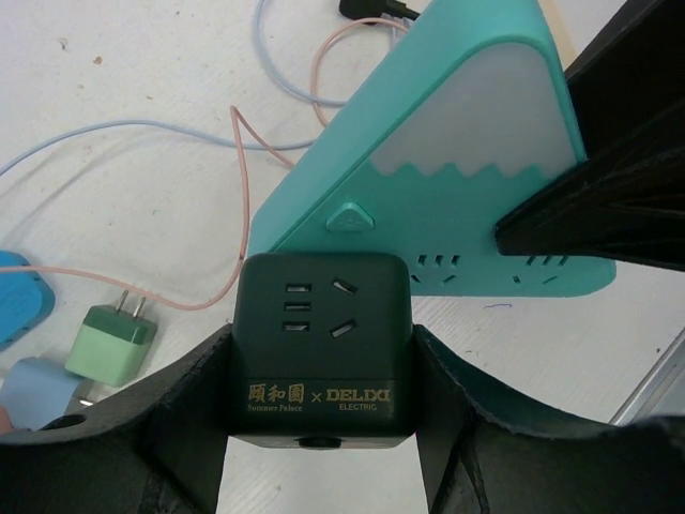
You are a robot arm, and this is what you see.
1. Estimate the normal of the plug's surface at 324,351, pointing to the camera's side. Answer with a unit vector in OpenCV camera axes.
[-0.05, -0.49, -0.87]
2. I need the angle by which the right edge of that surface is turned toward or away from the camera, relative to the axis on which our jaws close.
toward by 3 degrees
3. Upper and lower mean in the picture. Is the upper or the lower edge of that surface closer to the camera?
lower
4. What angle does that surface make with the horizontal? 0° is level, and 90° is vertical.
26 degrees
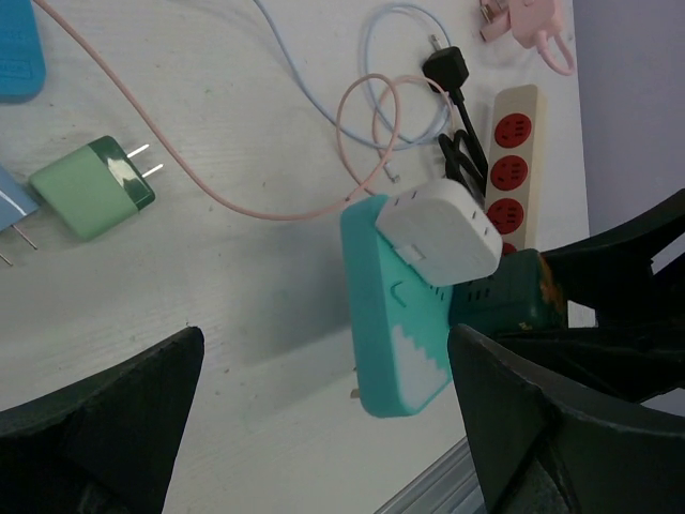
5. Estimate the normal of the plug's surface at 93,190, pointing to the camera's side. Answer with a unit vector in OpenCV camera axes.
[0.59, 0.05, -0.80]
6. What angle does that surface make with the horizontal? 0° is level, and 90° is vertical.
2 degrees
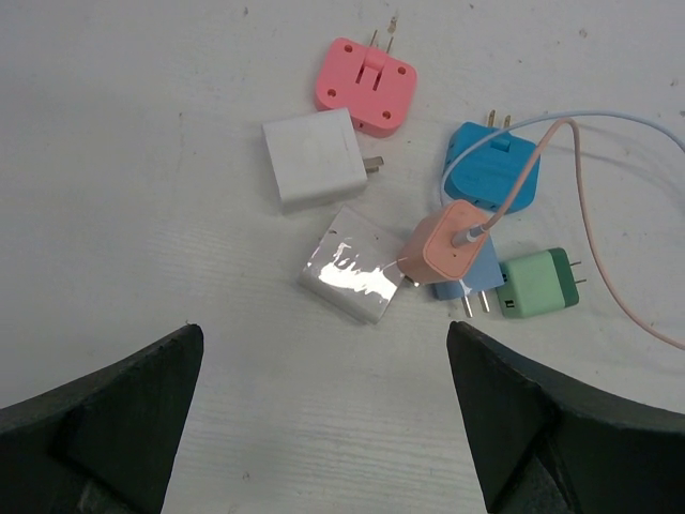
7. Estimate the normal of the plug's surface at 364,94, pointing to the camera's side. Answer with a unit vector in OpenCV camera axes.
[0.15, -0.14, -0.98]
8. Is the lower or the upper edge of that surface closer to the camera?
lower
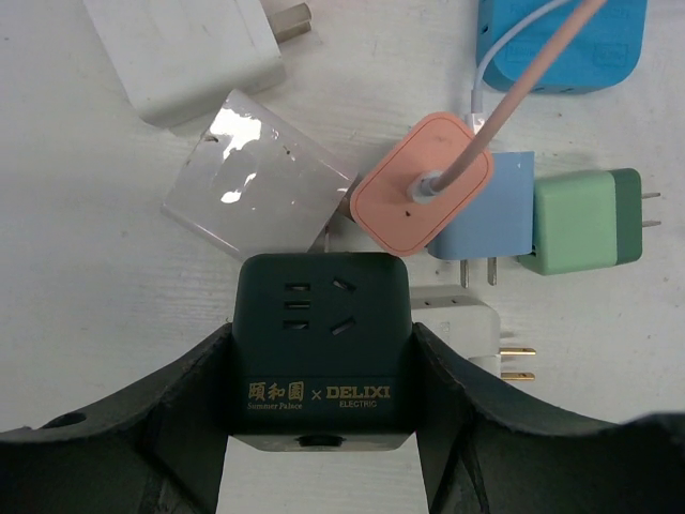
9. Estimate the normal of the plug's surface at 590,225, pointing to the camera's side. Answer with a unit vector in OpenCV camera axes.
[0.04, 0.17, -0.98]
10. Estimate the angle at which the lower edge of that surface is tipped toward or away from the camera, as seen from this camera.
away by 8 degrees
